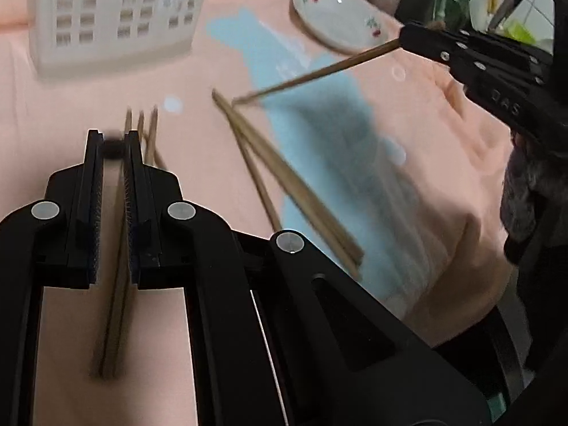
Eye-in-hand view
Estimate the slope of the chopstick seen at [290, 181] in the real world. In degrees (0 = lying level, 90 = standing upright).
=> 1°
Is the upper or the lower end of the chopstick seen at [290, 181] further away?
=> upper
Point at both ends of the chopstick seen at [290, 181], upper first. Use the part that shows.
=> [211, 91] and [364, 272]
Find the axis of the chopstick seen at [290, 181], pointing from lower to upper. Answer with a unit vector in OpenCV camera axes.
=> (-0.63, -0.77, 0.09)
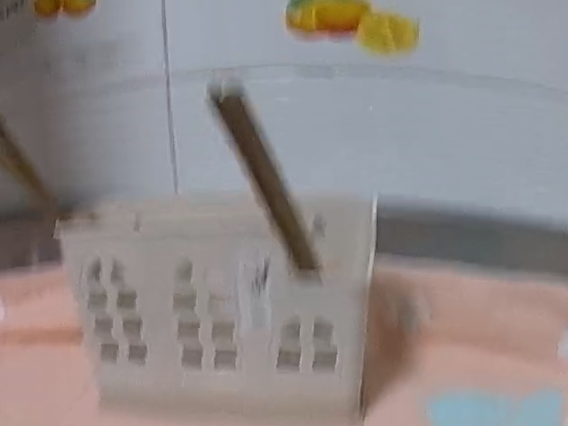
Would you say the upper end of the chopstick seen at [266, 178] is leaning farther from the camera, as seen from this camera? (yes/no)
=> no
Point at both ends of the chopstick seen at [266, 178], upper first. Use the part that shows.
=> [218, 83] and [312, 276]
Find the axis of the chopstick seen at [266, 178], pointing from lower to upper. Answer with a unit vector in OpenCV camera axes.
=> (-0.32, -0.70, -0.64)
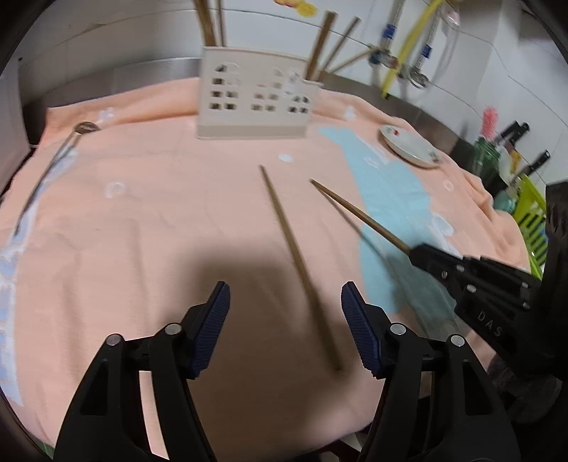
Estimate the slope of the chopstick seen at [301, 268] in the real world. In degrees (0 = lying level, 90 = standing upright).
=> 0°
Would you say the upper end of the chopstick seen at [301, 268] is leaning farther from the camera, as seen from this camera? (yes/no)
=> yes
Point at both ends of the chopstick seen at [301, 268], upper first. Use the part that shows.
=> [262, 165] and [339, 370]
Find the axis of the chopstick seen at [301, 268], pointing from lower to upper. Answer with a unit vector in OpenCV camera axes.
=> (-0.28, -0.76, 0.58)
